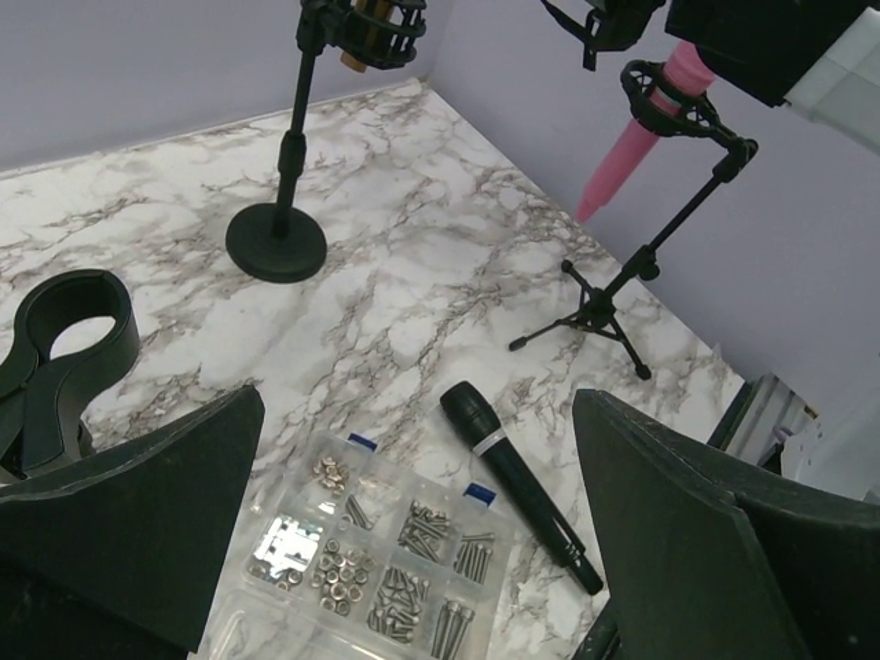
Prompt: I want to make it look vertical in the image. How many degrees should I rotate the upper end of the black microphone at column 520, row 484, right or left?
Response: turn it right by 35 degrees

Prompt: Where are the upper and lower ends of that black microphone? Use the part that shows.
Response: column 451, row 387 and column 596, row 593

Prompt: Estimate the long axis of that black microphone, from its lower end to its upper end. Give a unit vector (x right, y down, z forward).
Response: [-0.57, -0.80, 0.20]

